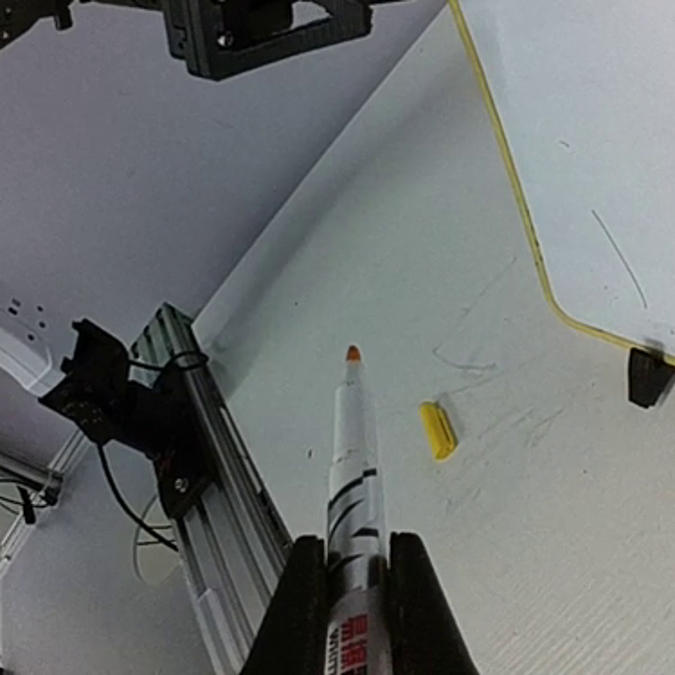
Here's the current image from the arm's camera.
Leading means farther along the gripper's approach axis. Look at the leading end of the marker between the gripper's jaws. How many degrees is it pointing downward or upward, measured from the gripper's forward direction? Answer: Up by 2°.
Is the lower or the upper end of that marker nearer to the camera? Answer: Lower.
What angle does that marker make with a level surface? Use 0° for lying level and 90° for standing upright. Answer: 12°.
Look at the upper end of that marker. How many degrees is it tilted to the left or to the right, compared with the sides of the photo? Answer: Left by 1°.
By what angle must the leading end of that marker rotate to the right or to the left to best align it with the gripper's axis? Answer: Turn it right by 1°.
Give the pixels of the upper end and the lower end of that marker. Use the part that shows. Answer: x=354, y=346 and x=359, y=674
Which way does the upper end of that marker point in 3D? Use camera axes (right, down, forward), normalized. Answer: (0.01, -0.60, 0.80)
